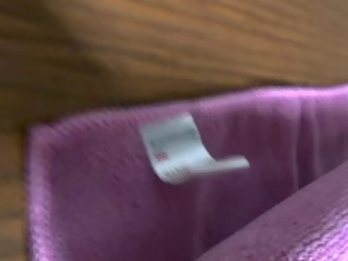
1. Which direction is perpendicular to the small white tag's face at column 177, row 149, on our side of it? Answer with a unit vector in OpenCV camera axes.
[0.66, -0.03, -0.75]
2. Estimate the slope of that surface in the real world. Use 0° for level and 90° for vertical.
4°
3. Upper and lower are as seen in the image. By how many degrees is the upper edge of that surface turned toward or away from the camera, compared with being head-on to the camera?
0°
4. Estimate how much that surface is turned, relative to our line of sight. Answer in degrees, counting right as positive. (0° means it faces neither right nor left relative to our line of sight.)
42
